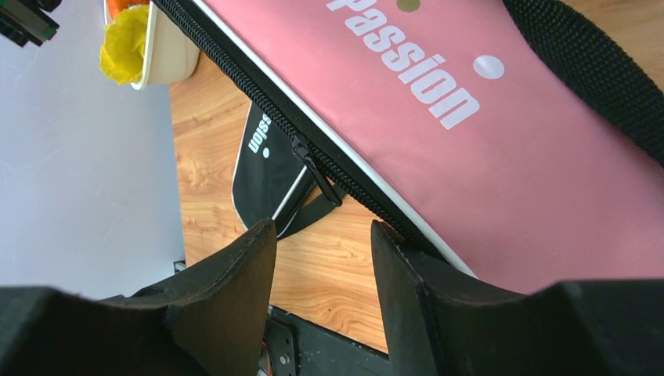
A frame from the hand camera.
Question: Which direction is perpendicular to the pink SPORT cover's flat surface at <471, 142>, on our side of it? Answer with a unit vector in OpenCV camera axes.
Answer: x=0.16, y=-0.29, z=-0.94

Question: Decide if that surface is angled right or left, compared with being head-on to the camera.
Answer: Right

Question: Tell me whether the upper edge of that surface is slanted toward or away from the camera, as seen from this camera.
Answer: Away

